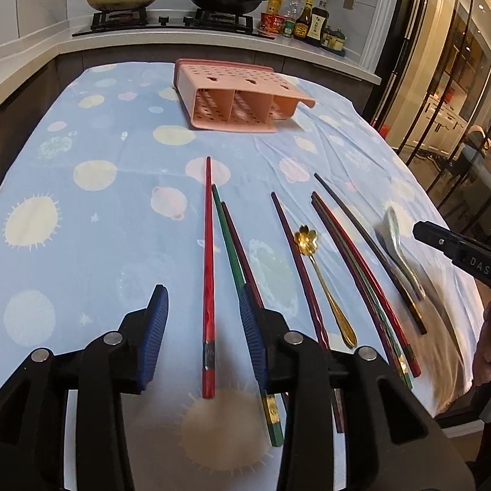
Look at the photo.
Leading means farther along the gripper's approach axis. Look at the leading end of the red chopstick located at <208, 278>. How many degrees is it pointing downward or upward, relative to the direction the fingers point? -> 37° upward.
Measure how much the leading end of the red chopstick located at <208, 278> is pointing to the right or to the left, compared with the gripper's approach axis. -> 1° to the right.
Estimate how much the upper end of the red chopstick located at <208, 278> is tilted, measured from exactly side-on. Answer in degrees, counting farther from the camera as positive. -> 34
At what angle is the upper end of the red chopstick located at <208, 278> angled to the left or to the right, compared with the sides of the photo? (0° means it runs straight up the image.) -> 0°.
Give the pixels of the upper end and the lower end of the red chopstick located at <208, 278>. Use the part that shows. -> <208, 156> and <208, 398>
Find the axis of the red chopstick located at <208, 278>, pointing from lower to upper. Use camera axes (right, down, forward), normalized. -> x=-0.09, y=-0.83, z=0.55
